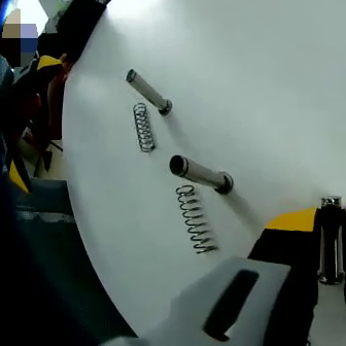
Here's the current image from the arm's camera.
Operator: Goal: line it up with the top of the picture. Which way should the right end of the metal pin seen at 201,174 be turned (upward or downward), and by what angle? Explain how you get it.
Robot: Ends: right 233,186; left 169,161
Result: turn it 21° upward
